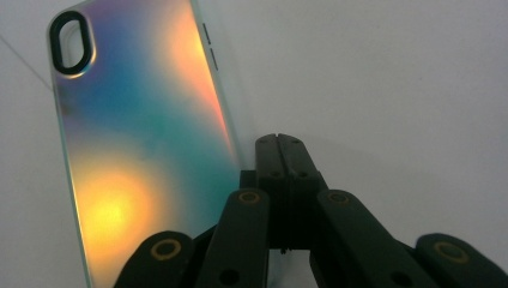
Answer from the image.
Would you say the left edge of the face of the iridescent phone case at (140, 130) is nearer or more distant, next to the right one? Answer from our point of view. More distant.
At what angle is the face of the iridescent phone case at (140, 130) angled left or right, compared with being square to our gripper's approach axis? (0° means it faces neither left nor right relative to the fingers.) Left by 7°.
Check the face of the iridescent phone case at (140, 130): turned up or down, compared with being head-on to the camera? Up.
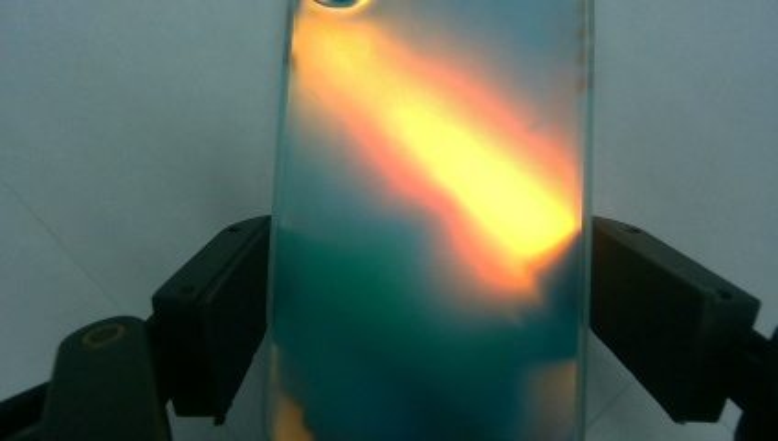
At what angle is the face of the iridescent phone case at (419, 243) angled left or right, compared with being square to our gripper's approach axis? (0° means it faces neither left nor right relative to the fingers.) Left by 2°.
